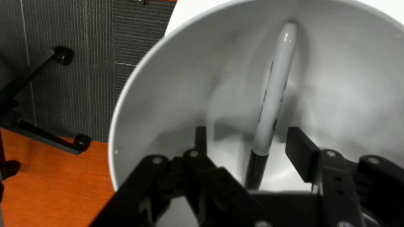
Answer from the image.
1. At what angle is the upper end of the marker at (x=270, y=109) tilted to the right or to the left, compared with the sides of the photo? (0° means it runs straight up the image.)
14 degrees right
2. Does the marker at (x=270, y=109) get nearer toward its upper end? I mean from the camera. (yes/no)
Yes
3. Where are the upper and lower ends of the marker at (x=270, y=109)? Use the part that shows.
(x=291, y=23) and (x=250, y=189)
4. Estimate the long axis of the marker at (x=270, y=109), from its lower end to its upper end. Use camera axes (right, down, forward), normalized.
(0.09, -0.89, -0.44)
